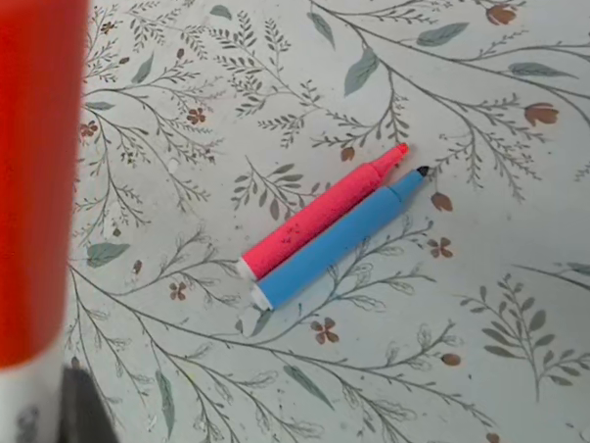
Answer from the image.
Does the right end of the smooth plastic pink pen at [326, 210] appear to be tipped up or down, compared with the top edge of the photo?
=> up
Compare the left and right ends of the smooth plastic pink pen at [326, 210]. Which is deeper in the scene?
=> right
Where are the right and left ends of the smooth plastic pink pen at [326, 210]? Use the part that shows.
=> [408, 147] and [248, 270]
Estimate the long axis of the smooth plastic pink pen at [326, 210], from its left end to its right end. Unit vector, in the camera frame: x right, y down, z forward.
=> [0.77, -0.61, 0.19]
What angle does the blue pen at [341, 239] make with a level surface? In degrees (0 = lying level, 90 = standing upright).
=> 0 deg
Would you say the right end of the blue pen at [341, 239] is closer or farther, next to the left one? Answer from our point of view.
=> farther
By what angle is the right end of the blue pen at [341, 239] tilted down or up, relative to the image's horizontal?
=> 38 deg up
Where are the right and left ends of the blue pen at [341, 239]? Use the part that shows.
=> [430, 169] and [256, 304]
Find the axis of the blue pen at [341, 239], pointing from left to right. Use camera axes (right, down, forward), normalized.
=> [0.77, -0.61, 0.16]
